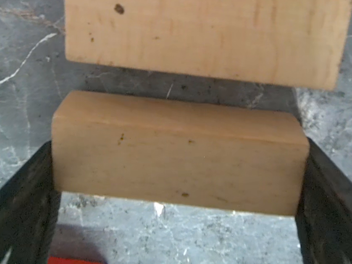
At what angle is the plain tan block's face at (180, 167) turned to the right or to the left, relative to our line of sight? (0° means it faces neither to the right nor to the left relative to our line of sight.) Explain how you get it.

Normal (right, down, forward): [-0.06, 0.57, -0.82]
Result: 4 degrees left

